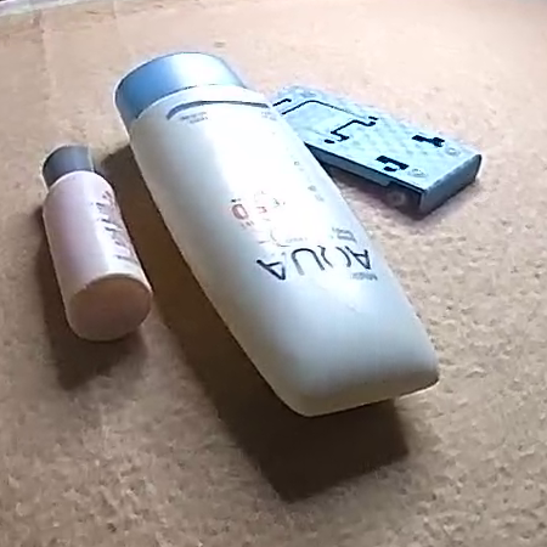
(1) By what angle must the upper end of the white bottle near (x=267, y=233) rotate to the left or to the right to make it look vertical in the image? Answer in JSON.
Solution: {"turn": "right", "degrees": 32}
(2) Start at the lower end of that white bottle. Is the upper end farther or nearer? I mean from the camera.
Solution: Farther
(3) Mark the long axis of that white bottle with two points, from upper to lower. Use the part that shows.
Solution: (x=153, y=55) and (x=379, y=417)
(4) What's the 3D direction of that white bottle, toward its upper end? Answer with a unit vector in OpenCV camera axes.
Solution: (-0.40, -0.67, 0.63)
